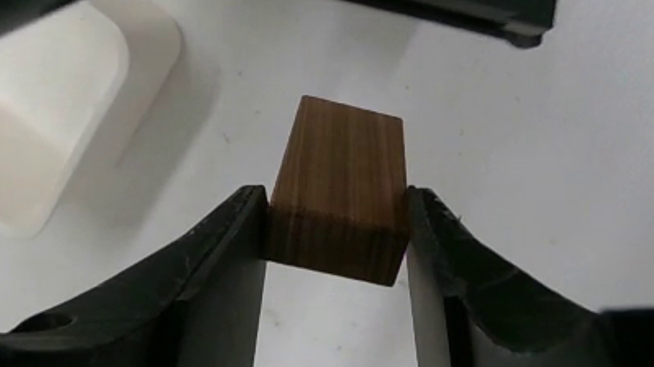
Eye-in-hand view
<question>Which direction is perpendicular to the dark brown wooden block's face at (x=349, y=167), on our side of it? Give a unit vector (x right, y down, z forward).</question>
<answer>x=0.17, y=-0.84, z=-0.52</answer>
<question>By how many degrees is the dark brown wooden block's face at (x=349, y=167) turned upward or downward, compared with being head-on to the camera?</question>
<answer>60° up</answer>
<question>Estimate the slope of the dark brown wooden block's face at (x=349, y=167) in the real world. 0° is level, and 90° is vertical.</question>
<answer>78°</answer>
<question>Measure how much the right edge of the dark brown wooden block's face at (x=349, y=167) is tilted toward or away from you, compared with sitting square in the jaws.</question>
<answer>12° away</answer>
